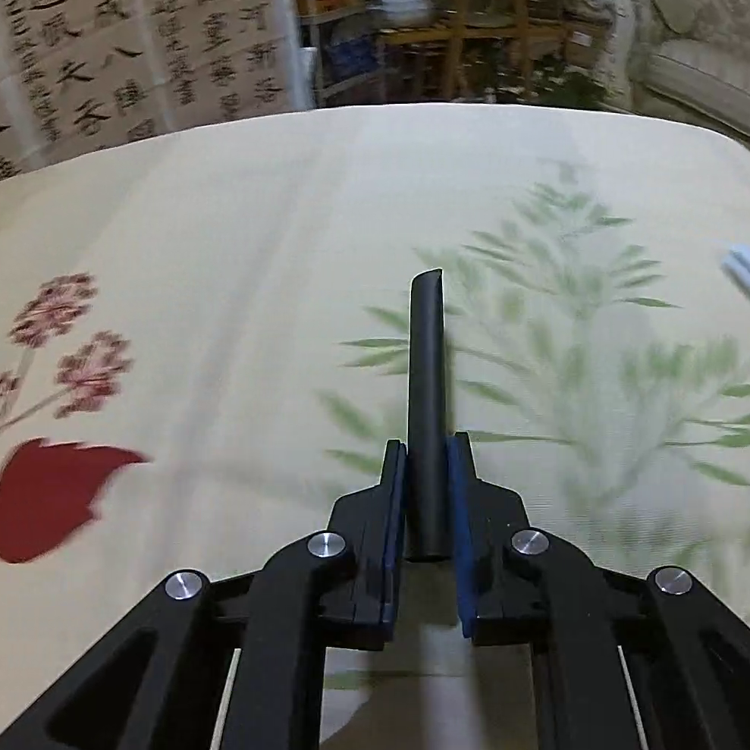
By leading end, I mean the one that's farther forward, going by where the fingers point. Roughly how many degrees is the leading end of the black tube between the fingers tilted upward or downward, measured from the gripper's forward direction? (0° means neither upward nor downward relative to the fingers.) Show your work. Ends: upper [426, 269]; lower [427, 560]
Axis, lower to upper (right, down, forward): x=0.07, y=-0.77, z=0.63
Fingers: x=0.09, y=-0.34, z=0.94
Result: Up by 31°.
